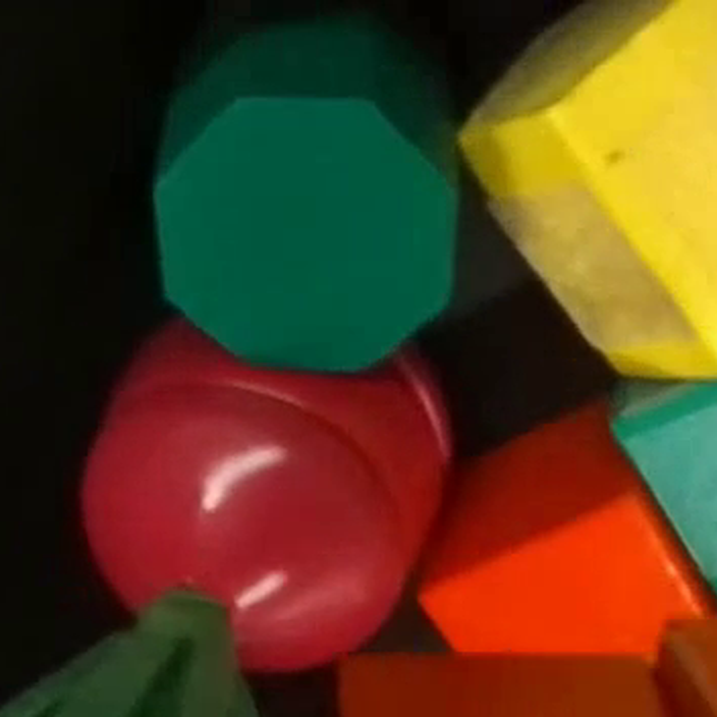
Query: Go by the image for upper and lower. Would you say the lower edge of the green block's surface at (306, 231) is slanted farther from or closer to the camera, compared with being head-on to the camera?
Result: farther
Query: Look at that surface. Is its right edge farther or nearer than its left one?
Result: nearer
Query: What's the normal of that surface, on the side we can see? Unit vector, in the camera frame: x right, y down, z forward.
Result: (-0.13, 0.43, -0.90)
